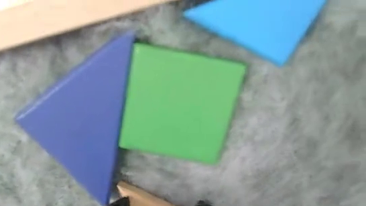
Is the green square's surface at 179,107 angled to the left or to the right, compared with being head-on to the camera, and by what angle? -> to the right by 4°
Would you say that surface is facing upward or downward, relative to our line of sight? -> downward
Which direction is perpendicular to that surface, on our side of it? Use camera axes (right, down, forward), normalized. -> (0.07, 0.27, -0.96)
